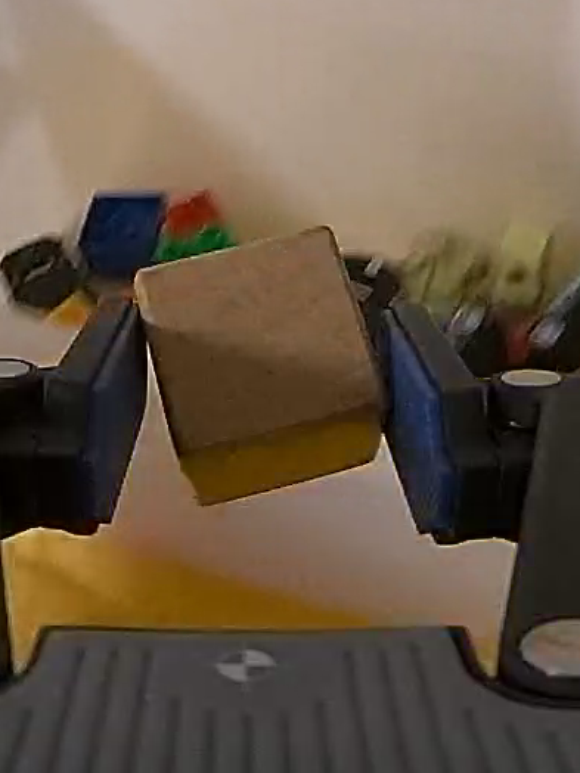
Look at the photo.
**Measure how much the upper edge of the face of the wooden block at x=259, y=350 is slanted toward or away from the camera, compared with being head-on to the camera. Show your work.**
Normal (right, down, forward): x=-0.07, y=-0.40, z=-0.91
Result: 26° away from the camera

